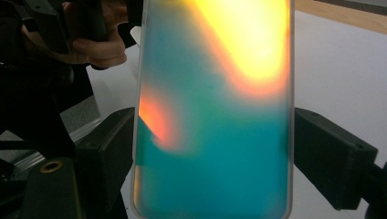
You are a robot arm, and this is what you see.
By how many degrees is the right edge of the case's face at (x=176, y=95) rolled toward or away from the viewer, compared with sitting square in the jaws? 1 degree toward
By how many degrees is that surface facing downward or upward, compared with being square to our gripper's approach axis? 21 degrees up
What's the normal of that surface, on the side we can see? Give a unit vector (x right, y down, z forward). (0.00, -0.05, -1.00)
